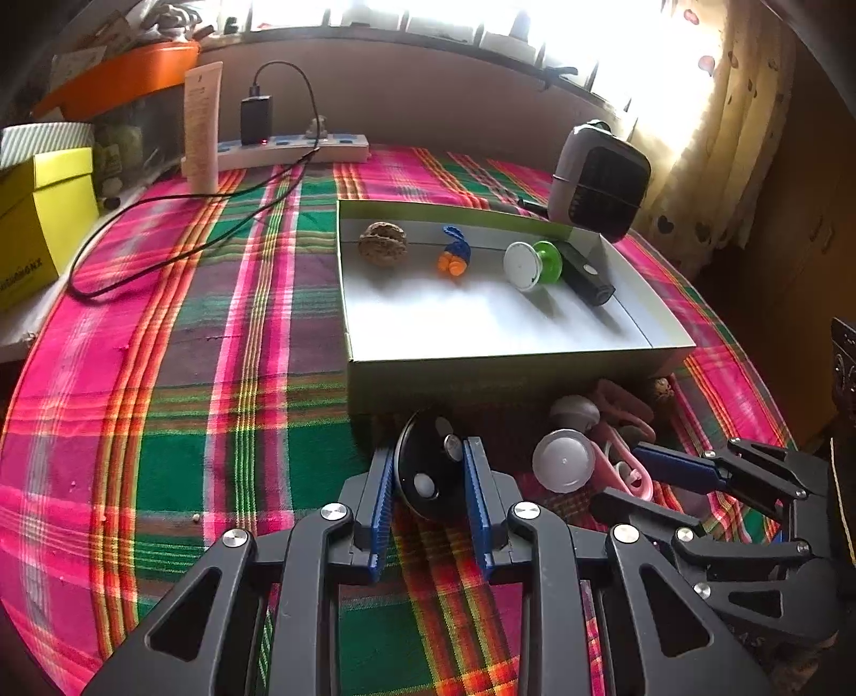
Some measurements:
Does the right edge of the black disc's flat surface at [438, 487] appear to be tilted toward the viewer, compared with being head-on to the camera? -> Nope
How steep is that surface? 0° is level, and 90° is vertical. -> 33 deg
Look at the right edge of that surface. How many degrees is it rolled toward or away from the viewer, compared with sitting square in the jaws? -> 31 deg away from the viewer
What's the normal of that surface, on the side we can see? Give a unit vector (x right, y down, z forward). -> [0.52, -0.21, -0.83]
